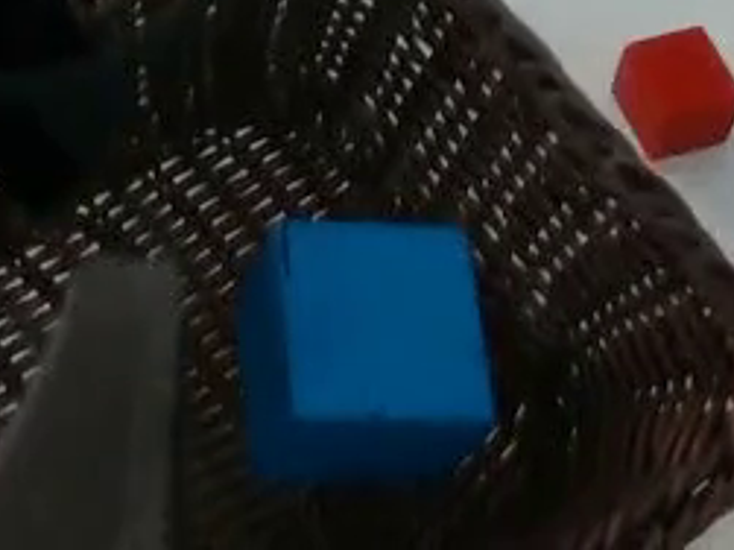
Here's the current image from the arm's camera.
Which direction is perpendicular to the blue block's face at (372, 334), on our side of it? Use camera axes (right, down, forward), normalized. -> x=0.18, y=-0.40, z=-0.90
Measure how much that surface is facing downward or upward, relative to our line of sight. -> 22° upward.
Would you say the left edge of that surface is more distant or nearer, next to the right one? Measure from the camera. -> Nearer.
